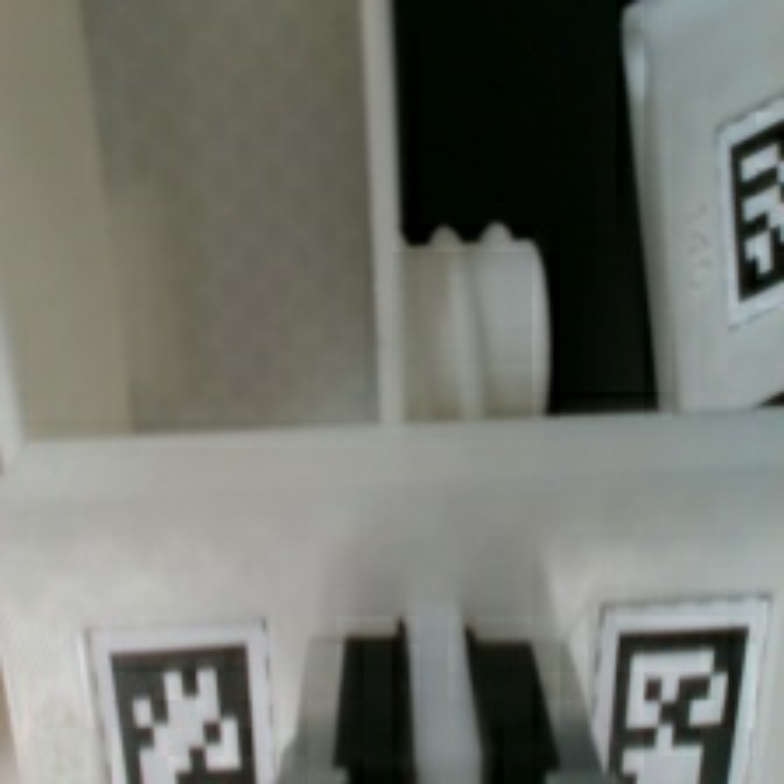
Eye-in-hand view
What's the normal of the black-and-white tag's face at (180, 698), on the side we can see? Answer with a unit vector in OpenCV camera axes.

[0.04, 0.33, -0.94]

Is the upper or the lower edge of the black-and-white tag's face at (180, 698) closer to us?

the upper edge

